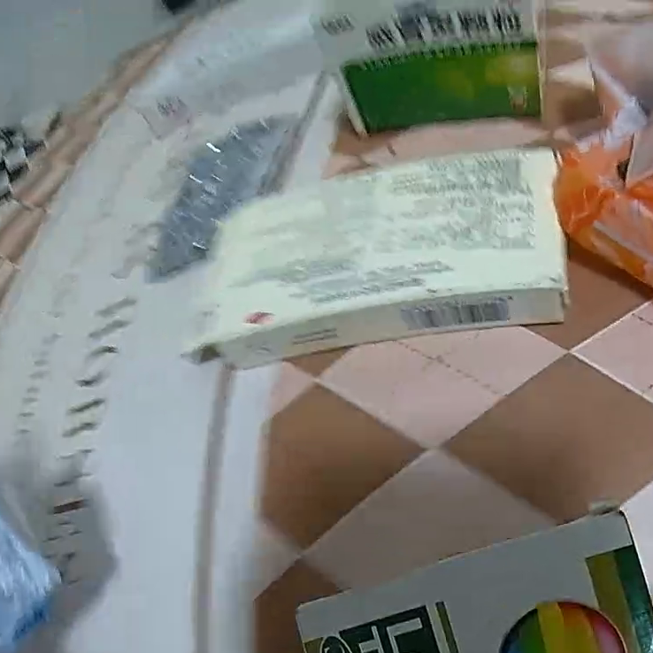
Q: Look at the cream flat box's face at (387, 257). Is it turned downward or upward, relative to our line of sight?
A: up
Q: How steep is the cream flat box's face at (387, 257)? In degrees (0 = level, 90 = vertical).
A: 2°
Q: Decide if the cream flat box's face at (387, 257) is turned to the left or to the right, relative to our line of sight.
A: left
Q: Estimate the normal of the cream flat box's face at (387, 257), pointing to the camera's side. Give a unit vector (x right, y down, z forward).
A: [-0.37, -0.54, -0.75]
